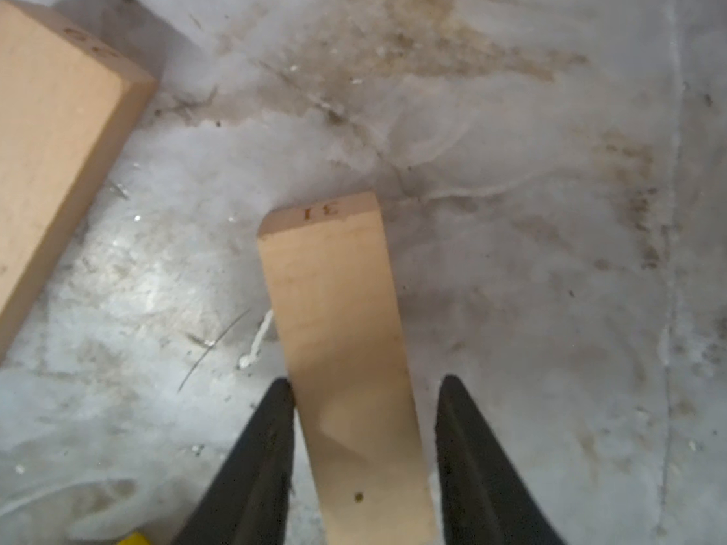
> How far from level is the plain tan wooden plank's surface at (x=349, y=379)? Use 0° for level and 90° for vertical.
1 deg
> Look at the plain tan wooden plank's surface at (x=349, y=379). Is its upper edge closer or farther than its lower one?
closer
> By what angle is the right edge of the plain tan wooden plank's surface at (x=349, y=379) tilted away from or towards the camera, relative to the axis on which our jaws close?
3 deg away
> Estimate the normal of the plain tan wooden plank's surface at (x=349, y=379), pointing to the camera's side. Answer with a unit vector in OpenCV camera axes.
x=0.06, y=0.41, z=-0.91
